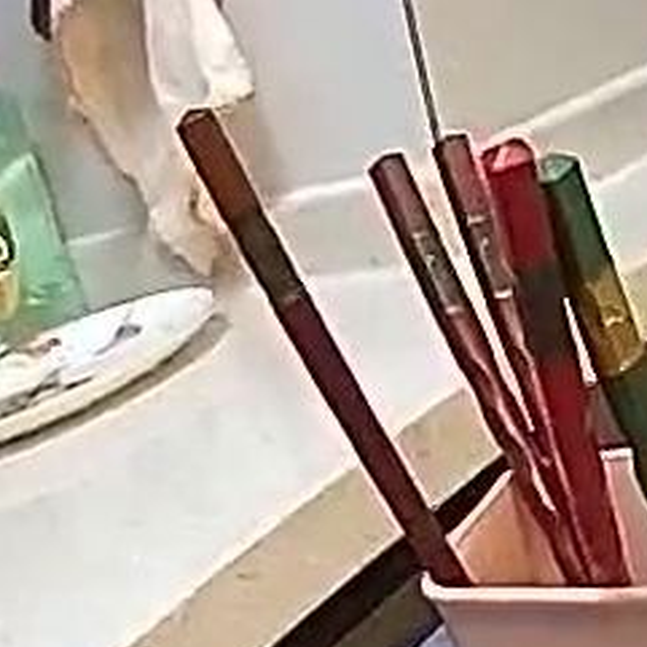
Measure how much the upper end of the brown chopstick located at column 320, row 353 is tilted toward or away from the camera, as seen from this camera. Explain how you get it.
Ends: upper column 191, row 113; lower column 458, row 591
Axis, lower to upper (right, down, forward): (-0.50, -0.85, -0.19)
Result: toward by 12 degrees
